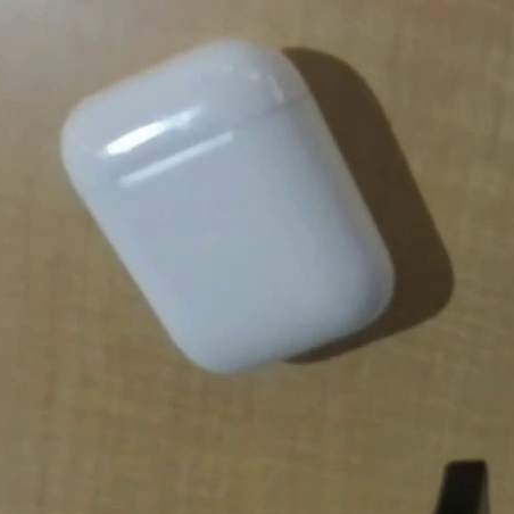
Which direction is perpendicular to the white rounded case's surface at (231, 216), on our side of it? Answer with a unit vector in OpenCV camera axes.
(-0.25, 0.21, -0.94)
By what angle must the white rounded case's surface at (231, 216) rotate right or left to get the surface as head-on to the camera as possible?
Turn it right by 16 degrees.
